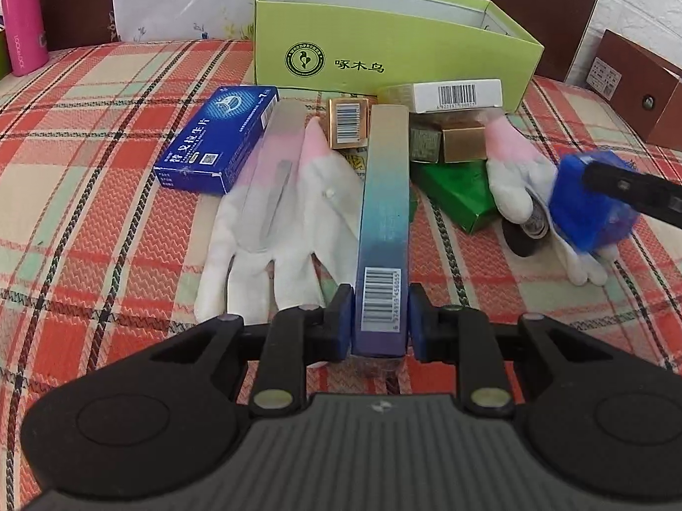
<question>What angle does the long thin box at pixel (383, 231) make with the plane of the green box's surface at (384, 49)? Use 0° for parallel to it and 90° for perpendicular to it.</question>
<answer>82 deg</answer>
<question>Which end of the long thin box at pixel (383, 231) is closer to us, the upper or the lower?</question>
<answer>the lower end</answer>
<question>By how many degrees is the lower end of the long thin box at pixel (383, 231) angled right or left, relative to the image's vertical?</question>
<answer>left by 2 deg</answer>
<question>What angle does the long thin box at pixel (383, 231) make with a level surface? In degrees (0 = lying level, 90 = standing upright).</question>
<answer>5 deg</answer>
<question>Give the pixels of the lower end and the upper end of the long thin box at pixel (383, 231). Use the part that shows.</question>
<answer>(379, 356) and (387, 105)</answer>
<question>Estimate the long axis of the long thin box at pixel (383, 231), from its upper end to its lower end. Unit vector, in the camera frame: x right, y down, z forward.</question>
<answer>[-0.09, 0.85, -0.51]</answer>
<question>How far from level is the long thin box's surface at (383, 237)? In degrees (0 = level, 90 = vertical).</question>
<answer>9 deg</answer>
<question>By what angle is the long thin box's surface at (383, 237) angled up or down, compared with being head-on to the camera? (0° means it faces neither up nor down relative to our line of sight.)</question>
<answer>up by 34 deg</answer>
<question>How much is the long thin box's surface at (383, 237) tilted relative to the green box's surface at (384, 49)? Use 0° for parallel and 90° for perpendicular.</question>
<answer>88 deg</answer>
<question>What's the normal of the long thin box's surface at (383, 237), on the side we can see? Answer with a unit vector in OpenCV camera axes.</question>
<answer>[-0.03, -0.52, -0.86]</answer>
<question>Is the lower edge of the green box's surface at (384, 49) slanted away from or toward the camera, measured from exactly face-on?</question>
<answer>away from the camera</answer>
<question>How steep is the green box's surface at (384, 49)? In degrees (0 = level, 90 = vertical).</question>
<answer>89 deg</answer>
